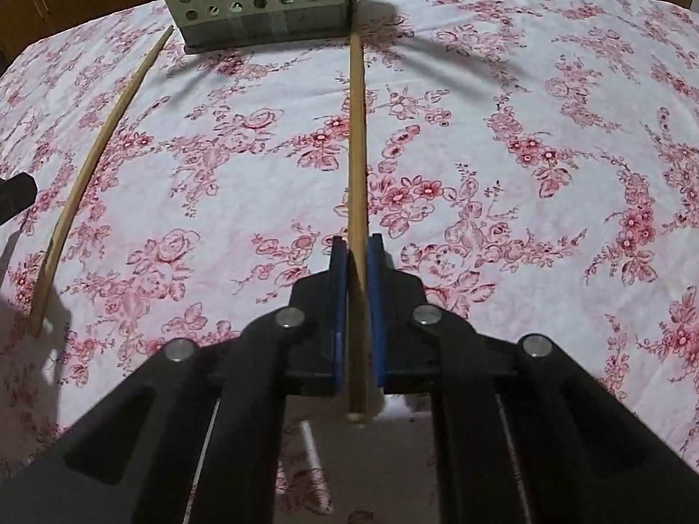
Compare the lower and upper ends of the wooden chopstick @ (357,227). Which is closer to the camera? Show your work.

Ends: upper (357,30); lower (357,422)
Axis, lower to upper (right, down, forward): x=0.01, y=-0.90, z=0.43
Result: lower

